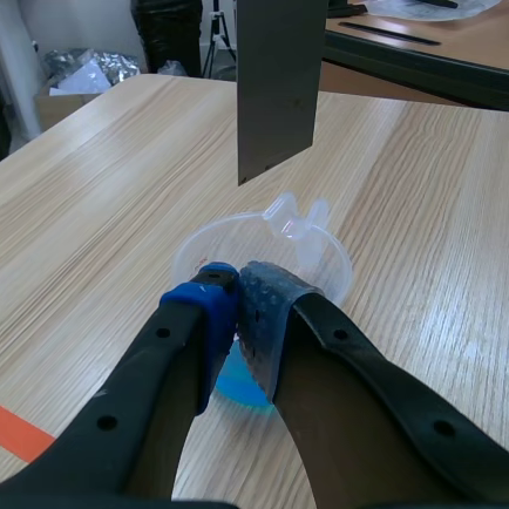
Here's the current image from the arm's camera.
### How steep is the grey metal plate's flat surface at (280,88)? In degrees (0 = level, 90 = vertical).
90°

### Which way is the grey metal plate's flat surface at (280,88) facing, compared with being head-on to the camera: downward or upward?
down

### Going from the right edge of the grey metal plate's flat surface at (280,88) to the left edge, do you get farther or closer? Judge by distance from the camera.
closer

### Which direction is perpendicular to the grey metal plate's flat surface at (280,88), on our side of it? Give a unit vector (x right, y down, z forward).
[0.59, 0.52, -0.62]

